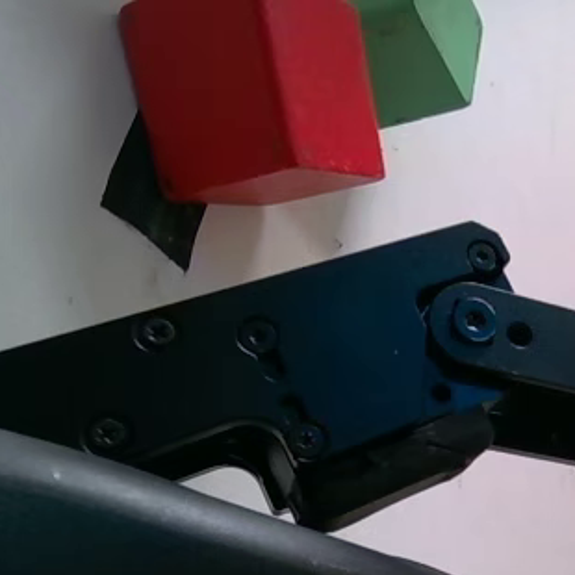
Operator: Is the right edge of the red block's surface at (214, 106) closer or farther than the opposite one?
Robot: closer
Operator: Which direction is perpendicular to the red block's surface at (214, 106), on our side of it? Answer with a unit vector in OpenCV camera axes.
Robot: (-0.65, 0.13, -0.75)
